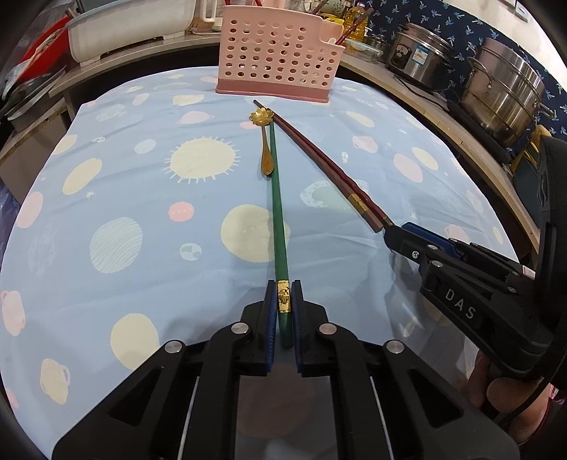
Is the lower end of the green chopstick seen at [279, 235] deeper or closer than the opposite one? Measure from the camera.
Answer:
closer
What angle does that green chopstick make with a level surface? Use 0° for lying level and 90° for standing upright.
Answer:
2°
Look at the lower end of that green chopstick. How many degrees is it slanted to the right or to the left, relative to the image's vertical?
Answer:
right by 4°
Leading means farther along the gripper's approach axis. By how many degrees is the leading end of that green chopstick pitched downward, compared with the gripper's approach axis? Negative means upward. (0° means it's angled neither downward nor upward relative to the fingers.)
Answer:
-40
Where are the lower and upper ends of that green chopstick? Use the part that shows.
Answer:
[288, 348] and [271, 121]
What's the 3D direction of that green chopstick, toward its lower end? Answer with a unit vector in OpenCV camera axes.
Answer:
x=0.07, y=0.82, z=-0.57
